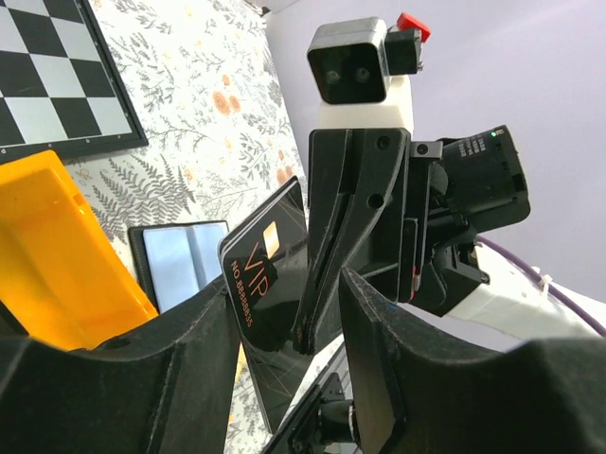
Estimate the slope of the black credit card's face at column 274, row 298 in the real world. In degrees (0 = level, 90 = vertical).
19 degrees
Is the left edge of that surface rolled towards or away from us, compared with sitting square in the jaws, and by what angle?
63 degrees towards
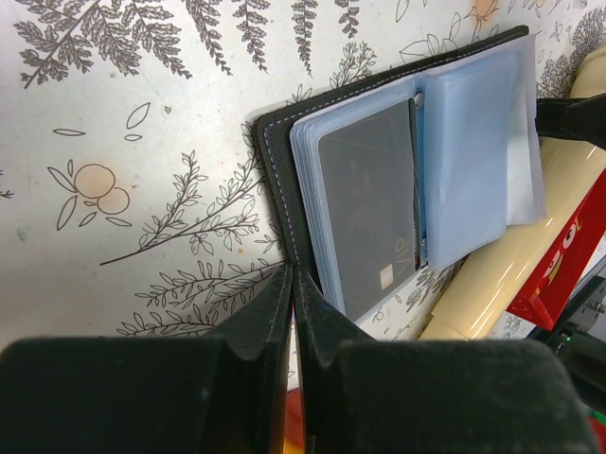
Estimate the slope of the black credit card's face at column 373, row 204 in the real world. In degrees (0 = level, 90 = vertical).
3 degrees
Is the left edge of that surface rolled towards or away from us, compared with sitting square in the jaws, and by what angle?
36 degrees towards
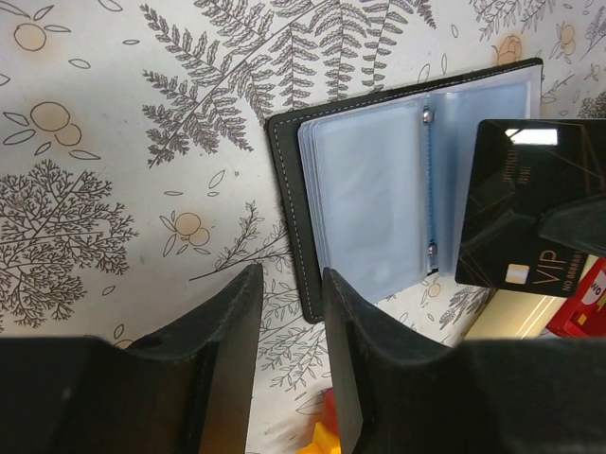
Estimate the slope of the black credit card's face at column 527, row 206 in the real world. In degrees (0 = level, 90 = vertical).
45 degrees
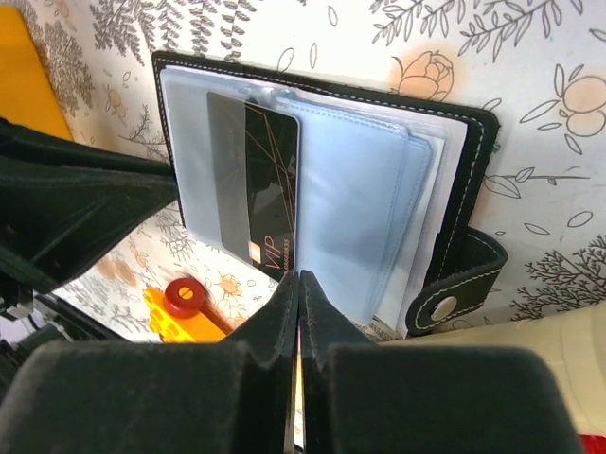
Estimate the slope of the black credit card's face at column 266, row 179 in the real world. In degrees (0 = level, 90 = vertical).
5 degrees
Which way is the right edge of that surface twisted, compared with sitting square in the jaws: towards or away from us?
Towards
